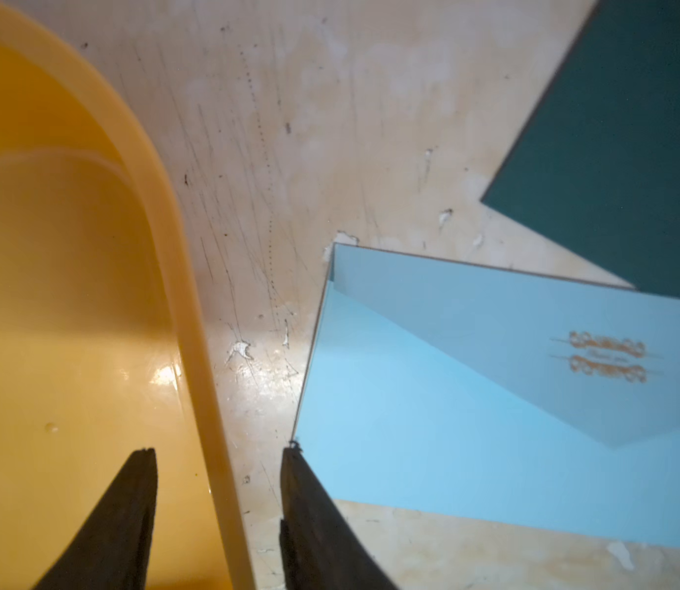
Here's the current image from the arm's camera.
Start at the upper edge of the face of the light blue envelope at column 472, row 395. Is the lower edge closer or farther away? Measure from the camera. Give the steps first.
Normal (right, down, forward): (0.33, 0.28, -0.90)
Result: Farther away
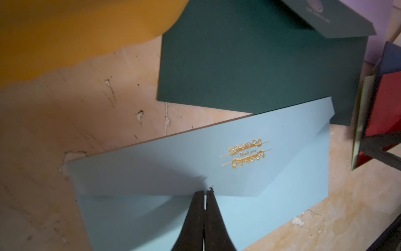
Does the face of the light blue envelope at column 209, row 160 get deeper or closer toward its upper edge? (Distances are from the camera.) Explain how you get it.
Normal (right, down, forward): (0.35, 0.16, -0.92)
Result: Closer
